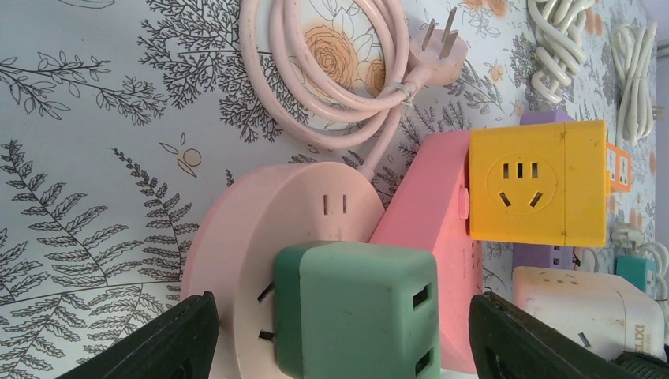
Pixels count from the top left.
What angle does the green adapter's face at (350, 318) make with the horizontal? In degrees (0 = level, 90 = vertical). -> 69 degrees
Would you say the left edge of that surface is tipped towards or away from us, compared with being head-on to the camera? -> away
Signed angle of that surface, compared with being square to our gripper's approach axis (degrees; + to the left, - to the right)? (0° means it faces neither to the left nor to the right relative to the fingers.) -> 33
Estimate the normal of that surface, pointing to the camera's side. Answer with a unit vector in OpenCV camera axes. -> x=-0.53, y=0.01, z=-0.85
